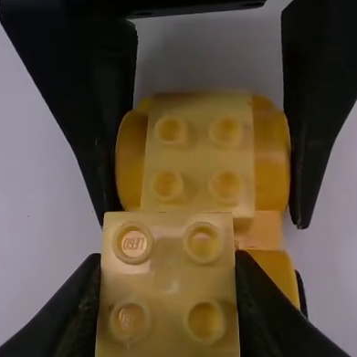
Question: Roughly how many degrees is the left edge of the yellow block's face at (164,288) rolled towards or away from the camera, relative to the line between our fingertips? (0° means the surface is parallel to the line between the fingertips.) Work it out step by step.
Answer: Normal (right, down, forward): [-0.05, -0.26, -0.97]
Line between the fingertips: [1.00, -0.01, 0.02]
Result: 4 degrees away.

